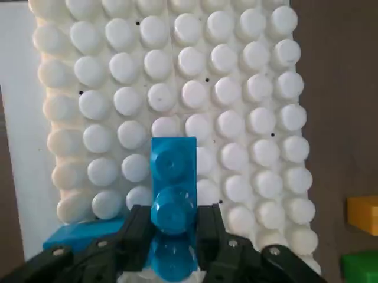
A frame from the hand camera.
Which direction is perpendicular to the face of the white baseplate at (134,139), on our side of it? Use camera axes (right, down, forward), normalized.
x=0.07, y=0.02, z=-1.00
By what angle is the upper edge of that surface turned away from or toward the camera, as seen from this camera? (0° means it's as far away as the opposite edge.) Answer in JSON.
{"direction": "none", "degrees": 0}
